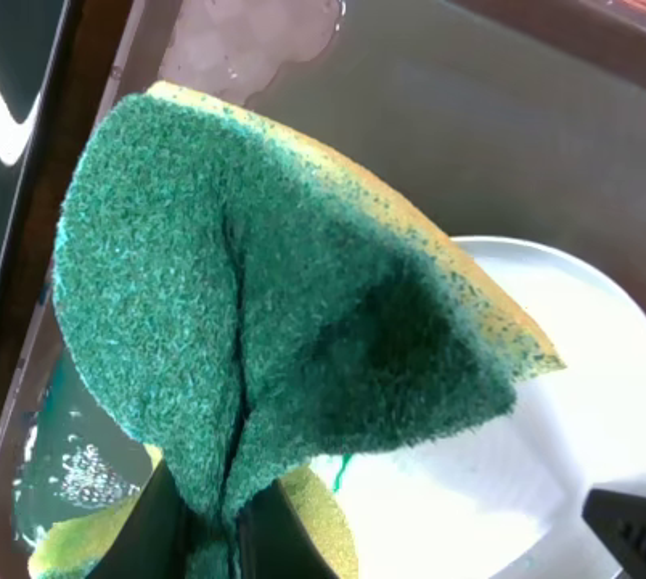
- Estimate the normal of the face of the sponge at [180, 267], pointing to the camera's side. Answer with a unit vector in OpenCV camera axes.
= [0.09, -0.04, -1.00]
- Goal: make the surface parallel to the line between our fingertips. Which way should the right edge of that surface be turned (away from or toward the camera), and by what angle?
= turn it away from the camera by 7°
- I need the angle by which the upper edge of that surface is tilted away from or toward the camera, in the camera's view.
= away by 5°
